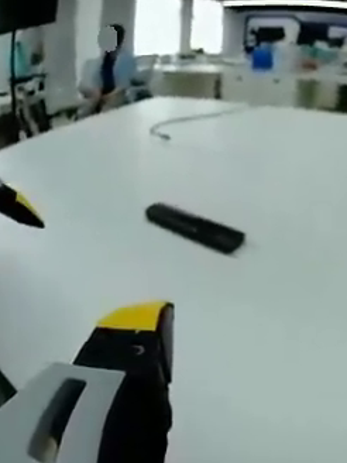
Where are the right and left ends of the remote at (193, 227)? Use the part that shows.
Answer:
(241, 244) and (146, 208)
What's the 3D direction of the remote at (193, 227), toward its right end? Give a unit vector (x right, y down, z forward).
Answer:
(0.74, 0.30, -0.61)
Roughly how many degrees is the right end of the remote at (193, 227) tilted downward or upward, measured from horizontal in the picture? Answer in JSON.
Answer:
{"direction": "down", "degrees": 21}
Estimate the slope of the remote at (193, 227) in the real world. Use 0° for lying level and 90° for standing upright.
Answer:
0 degrees.
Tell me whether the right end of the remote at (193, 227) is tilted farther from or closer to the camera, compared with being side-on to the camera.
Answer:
Closer.
